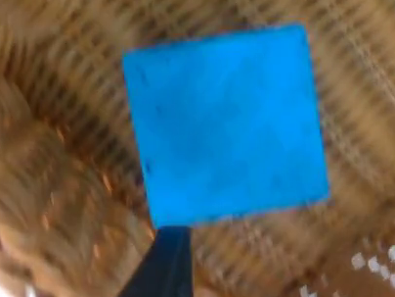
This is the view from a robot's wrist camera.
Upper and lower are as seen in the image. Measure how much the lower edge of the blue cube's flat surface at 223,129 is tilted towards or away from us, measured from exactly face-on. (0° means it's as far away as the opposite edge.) Away from us by 6 deg
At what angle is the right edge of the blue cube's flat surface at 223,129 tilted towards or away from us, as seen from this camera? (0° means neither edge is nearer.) Away from us by 5 deg
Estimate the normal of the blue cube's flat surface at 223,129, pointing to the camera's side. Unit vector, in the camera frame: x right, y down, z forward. (0.05, 0.13, -0.99)
